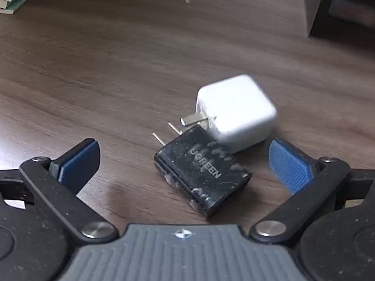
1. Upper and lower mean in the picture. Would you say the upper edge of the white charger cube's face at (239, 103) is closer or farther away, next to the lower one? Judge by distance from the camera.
farther away
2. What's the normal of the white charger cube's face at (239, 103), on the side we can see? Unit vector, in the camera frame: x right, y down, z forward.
[0.05, -0.50, -0.87]
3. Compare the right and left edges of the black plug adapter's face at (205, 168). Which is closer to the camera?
left
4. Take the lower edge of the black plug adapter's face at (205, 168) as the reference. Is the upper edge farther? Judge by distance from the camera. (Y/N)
Y
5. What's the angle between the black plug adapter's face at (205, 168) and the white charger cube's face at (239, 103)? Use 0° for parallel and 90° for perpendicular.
3 degrees
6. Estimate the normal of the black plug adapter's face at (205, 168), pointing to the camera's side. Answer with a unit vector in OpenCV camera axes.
[0.09, -0.52, -0.85]
